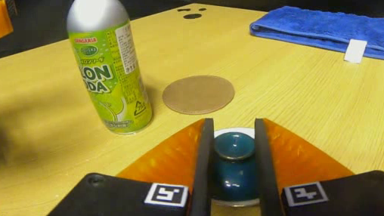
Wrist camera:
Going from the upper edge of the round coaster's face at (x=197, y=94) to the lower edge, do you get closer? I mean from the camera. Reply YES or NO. YES
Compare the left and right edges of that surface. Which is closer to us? right
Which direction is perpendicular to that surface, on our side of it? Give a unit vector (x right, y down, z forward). [-0.16, -0.76, -0.63]
